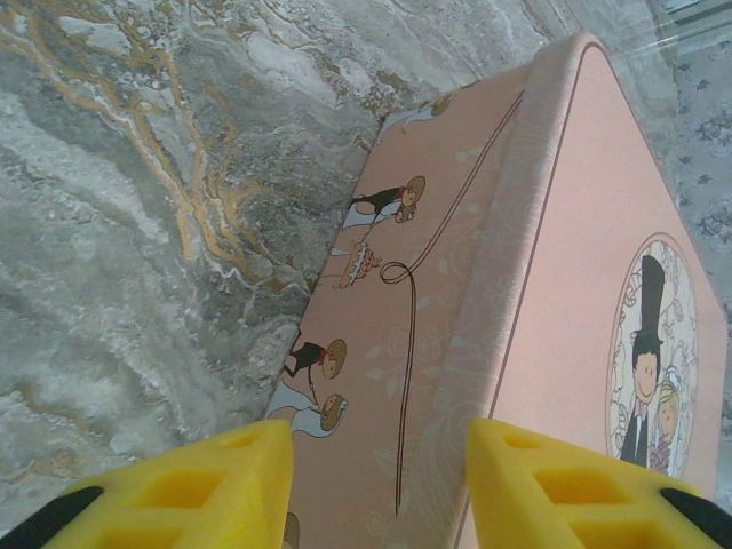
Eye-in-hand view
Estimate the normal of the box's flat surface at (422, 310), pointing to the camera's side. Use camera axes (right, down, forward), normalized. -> x=-0.69, y=-0.45, z=-0.56
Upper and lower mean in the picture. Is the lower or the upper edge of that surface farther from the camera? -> The upper edge.
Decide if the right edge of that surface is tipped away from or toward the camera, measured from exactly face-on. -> Toward the camera.
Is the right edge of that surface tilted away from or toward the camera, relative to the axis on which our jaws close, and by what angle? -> Toward the camera by 43°.
